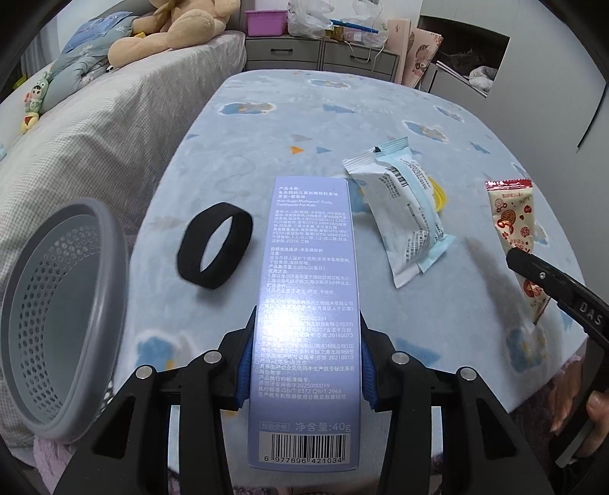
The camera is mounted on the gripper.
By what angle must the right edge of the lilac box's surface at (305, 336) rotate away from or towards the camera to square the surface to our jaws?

0°

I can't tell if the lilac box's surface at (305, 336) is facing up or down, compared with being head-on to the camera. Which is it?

up

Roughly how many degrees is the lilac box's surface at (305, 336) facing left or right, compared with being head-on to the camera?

right by 1°

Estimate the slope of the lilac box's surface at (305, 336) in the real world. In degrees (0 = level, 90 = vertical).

4°

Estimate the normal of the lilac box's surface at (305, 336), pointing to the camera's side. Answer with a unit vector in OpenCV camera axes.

[0.02, -0.53, -0.85]

